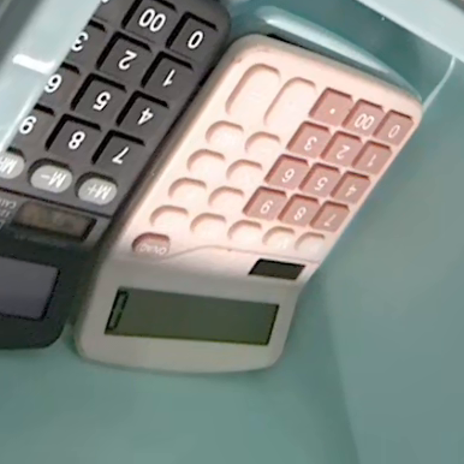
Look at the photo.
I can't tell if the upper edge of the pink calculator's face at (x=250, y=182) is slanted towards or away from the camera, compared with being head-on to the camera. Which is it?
Towards.
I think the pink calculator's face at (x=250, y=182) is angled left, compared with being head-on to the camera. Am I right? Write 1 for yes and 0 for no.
0
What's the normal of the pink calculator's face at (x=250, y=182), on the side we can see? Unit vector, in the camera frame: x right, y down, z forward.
(0.43, 0.70, -0.57)
